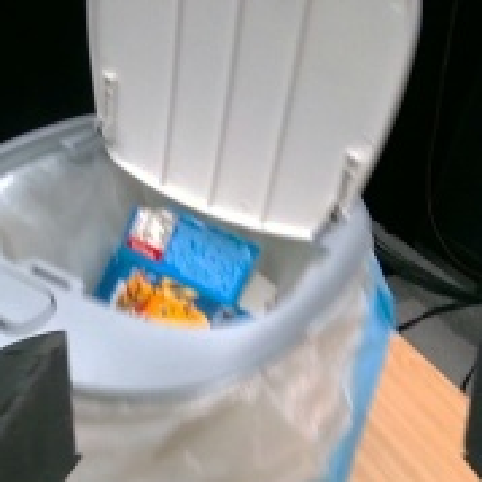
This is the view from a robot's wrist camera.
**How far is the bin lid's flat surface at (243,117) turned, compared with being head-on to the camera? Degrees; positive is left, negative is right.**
29

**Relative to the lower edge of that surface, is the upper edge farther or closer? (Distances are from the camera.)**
Closer.

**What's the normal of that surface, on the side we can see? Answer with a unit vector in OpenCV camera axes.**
(-0.48, 0.34, -0.81)

